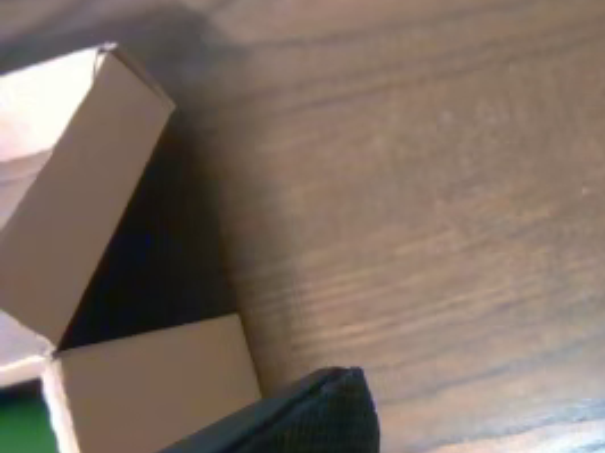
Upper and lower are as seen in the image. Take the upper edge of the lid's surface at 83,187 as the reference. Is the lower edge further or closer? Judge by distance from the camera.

Closer.

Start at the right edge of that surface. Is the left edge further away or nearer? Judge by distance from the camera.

Nearer.

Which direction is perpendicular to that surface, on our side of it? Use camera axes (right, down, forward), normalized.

(0.78, -0.30, -0.56)

